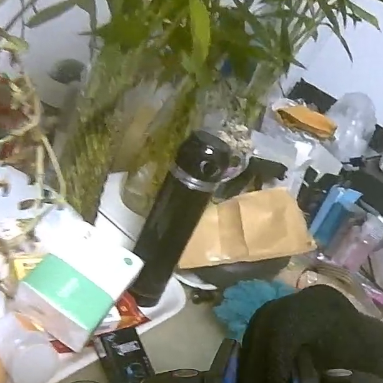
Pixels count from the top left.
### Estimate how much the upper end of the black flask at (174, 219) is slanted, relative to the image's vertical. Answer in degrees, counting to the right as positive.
22

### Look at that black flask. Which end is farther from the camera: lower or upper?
the lower end

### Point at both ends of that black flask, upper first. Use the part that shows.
(211, 133) and (140, 305)

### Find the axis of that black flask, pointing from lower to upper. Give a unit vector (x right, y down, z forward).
(0.36, -0.85, -0.38)

